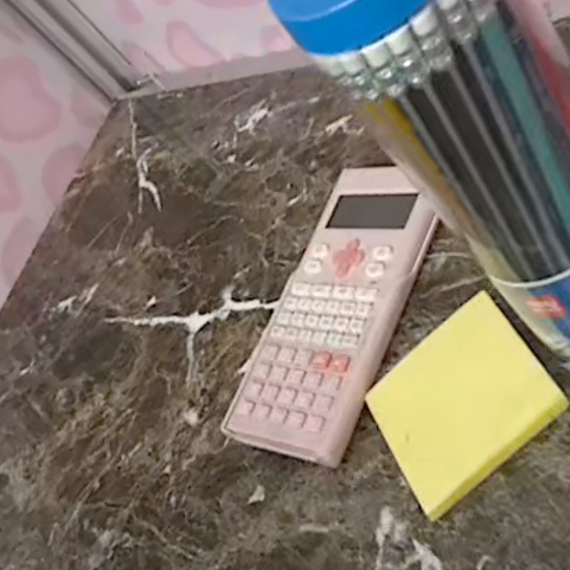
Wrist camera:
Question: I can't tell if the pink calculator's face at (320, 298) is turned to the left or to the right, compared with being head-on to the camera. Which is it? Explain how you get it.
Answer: Normal (right, down, forward): [-0.59, -0.54, -0.60]
Result: To the left

